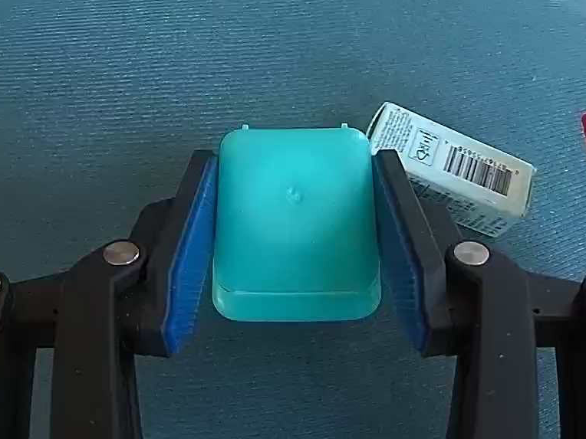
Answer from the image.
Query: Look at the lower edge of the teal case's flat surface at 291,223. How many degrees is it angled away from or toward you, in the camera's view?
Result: Toward by 6°
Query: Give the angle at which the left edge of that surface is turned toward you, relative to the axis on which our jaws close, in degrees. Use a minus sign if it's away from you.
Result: 1
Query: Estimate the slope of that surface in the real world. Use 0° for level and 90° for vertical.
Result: 16°
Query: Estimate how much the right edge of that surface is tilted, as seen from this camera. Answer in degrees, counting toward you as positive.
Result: -2
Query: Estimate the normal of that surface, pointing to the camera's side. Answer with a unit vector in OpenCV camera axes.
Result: x=0.04, y=-0.10, z=-0.99
